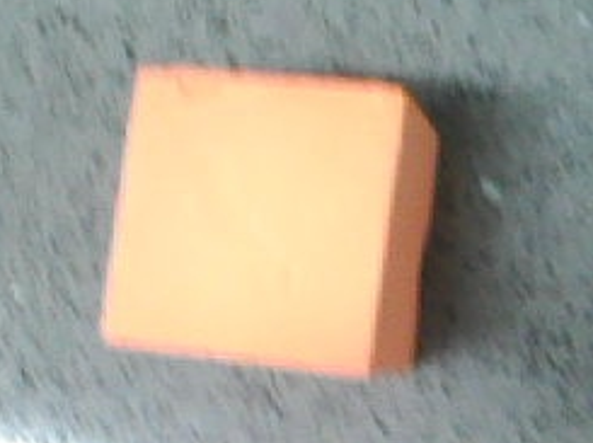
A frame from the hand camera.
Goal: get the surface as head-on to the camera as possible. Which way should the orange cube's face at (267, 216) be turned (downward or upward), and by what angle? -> Turn it down by 8 degrees.
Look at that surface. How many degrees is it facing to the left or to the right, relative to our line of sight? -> Left by 15 degrees.
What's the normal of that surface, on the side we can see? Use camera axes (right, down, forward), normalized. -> [-0.22, -0.13, -0.97]
